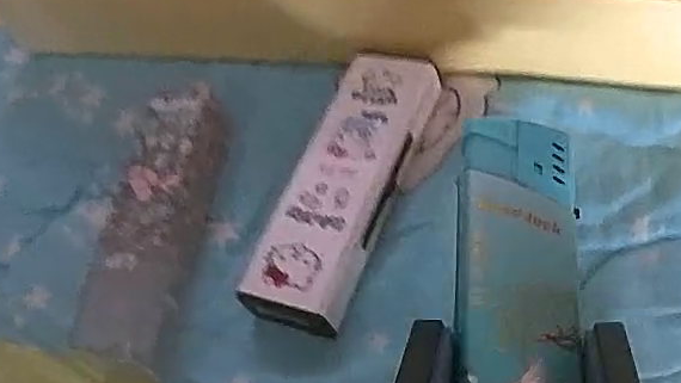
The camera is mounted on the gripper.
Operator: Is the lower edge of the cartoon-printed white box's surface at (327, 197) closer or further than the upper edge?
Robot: Closer
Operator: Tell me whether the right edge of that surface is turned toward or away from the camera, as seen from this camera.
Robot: Toward the camera
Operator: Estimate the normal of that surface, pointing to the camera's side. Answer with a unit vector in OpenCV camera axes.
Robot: x=-0.29, y=-0.54, z=-0.79
